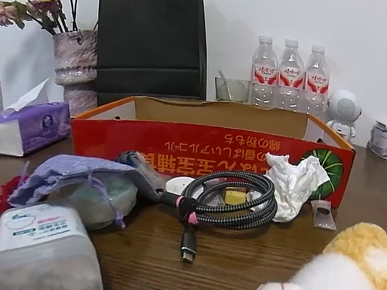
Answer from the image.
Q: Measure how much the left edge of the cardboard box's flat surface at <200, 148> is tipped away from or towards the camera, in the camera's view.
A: away by 9°
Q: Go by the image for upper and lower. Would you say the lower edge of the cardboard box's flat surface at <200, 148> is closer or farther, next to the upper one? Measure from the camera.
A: farther
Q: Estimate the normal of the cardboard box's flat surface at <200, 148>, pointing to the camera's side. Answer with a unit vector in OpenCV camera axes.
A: (-0.16, 0.30, -0.94)
